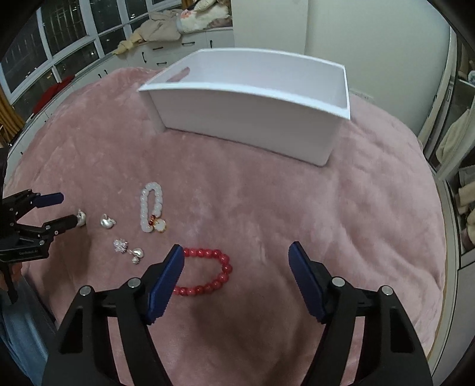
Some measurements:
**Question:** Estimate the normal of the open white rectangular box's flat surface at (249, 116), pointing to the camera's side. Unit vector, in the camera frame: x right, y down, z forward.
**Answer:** (-0.41, 0.84, -0.35)

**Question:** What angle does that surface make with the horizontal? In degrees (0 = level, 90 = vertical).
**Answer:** 83 deg

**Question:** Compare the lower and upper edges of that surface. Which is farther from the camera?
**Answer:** the lower edge

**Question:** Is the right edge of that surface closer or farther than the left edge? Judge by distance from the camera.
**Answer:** closer

